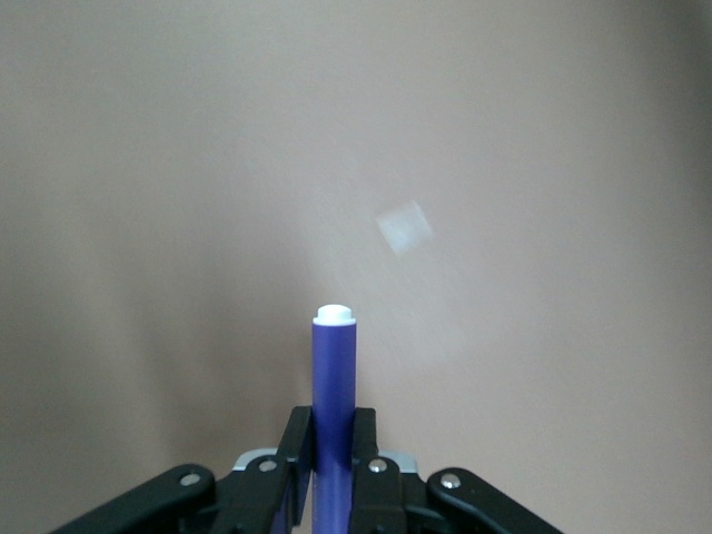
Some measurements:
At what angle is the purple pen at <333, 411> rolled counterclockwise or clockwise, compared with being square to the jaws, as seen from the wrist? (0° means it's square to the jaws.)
Clockwise by 2°
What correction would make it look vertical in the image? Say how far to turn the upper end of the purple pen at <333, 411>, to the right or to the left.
Turn it to the left by 1°
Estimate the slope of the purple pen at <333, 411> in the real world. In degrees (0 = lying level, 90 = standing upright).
4°
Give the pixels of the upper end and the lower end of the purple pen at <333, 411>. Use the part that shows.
<335, 305> and <332, 533>
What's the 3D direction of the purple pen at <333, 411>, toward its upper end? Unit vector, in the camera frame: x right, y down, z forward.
(0.02, -1.00, -0.01)
